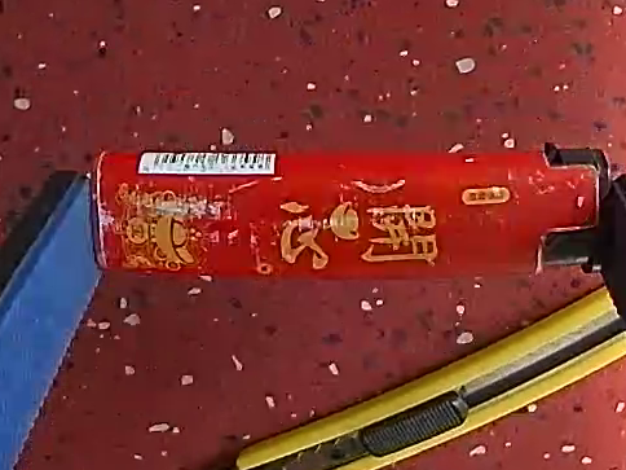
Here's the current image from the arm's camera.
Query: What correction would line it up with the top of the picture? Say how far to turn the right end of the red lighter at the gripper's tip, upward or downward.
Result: 0°.
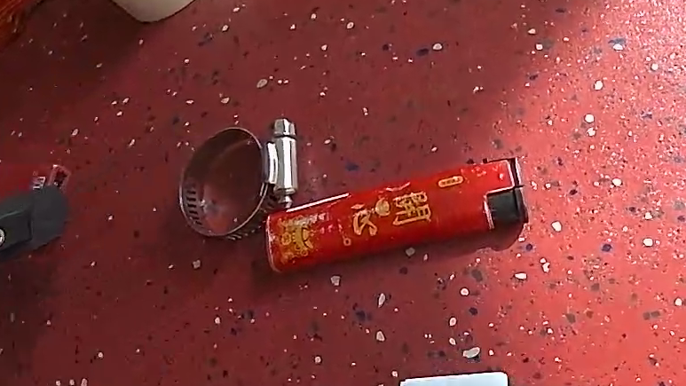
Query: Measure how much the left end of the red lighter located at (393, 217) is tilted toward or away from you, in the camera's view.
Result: 10° away.
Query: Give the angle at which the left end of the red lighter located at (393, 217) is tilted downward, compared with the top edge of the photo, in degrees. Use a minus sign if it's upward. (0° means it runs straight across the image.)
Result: 13
